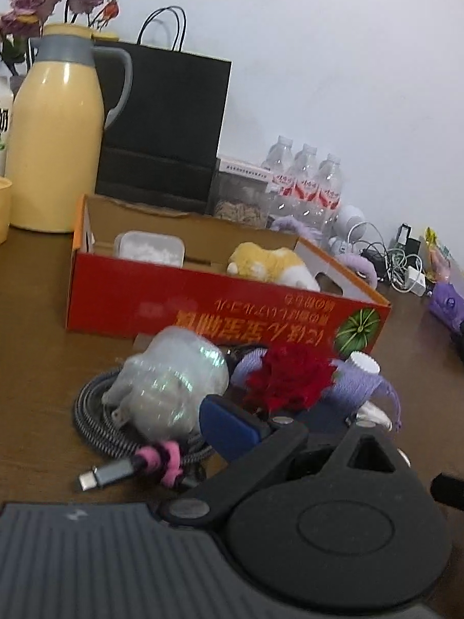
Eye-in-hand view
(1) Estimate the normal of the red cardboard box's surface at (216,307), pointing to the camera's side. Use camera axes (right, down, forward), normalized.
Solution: x=0.30, y=0.51, z=-0.81
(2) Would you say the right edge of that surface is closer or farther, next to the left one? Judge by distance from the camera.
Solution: farther
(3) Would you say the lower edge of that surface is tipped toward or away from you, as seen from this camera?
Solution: away
